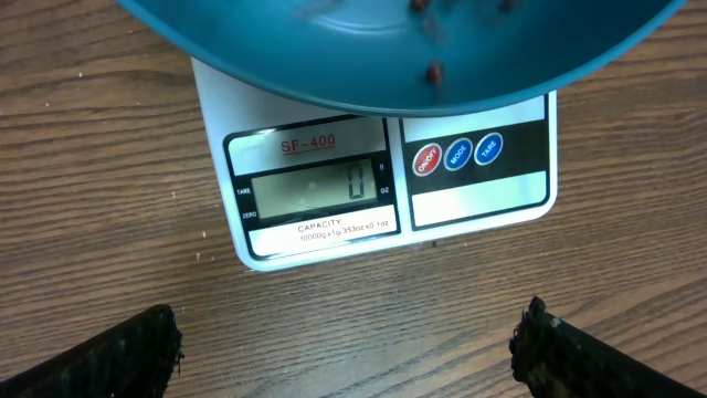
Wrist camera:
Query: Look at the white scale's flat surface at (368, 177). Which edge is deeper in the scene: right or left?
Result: right
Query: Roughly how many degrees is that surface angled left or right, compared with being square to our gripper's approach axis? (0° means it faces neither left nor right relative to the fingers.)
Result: 7 degrees right
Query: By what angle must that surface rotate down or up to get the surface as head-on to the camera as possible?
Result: turn it 10 degrees up
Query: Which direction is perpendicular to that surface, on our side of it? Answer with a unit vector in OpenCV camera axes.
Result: x=0.12, y=0.23, z=-0.97
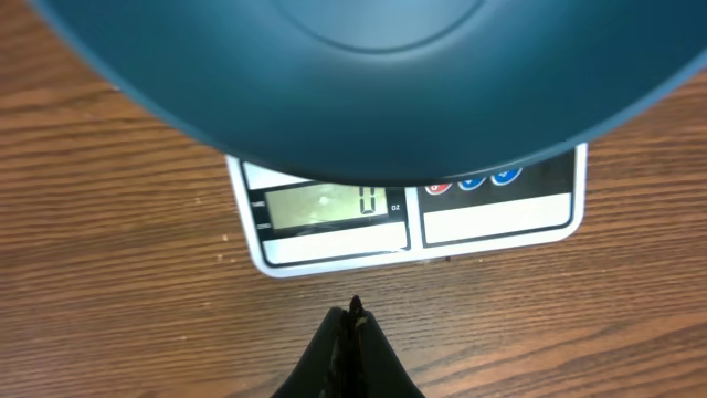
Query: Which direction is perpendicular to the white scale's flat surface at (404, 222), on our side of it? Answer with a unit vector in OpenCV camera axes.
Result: x=-0.01, y=0.31, z=-0.95
